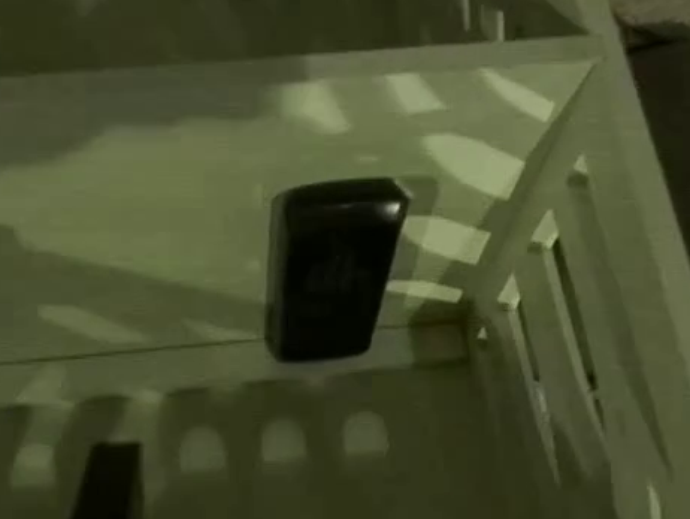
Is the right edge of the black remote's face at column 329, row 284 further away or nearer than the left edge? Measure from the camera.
Further away.
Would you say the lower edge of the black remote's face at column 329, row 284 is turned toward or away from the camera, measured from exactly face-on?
Away from the camera.
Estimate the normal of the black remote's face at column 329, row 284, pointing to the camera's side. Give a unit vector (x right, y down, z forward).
x=0.13, y=0.87, z=-0.48
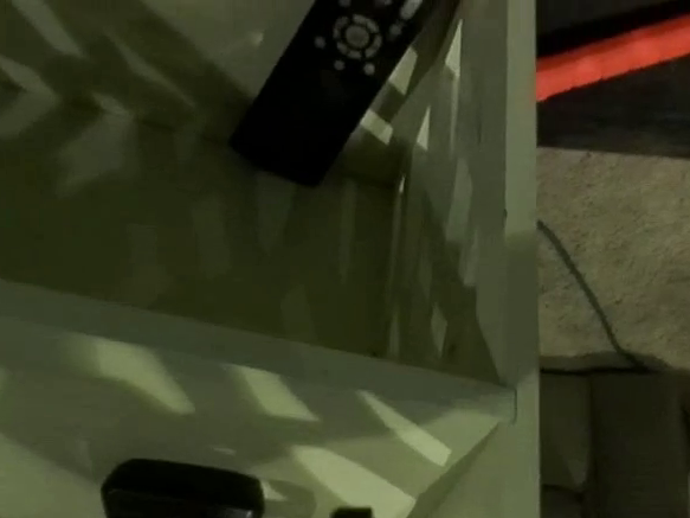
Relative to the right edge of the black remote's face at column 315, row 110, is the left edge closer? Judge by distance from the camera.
Nope.
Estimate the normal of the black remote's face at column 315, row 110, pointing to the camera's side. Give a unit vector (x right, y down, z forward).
x=-0.21, y=0.75, z=-0.63
